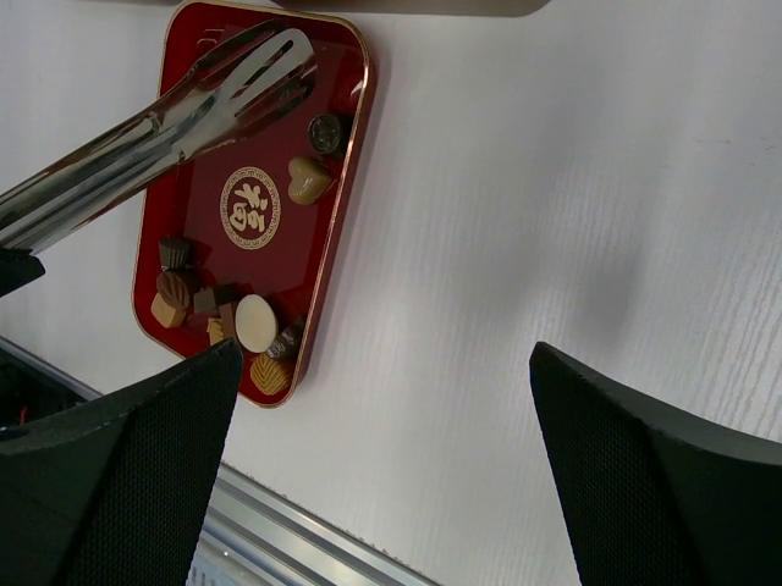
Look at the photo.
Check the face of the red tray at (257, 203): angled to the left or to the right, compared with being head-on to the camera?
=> To the left.
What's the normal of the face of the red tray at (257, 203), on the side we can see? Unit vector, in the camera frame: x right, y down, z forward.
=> (-0.49, 0.11, -0.87)
